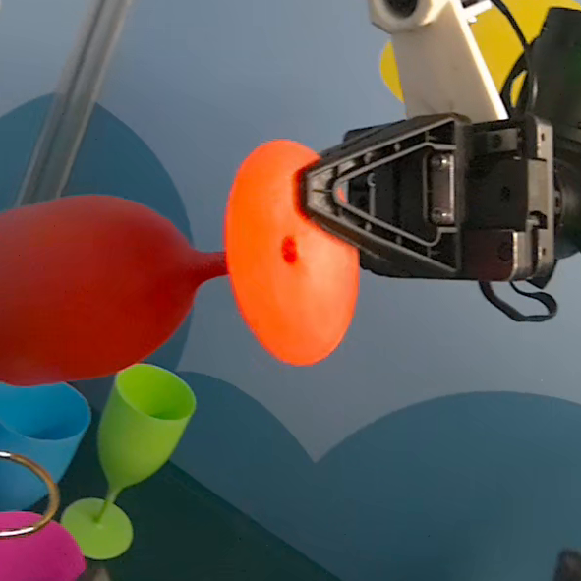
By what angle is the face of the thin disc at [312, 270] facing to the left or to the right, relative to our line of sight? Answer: To the right by 47 degrees.
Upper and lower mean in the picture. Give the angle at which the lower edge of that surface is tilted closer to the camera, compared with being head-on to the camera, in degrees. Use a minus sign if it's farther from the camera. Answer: 8
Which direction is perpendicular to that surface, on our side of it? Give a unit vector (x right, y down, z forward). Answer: [0.70, -0.08, -0.71]
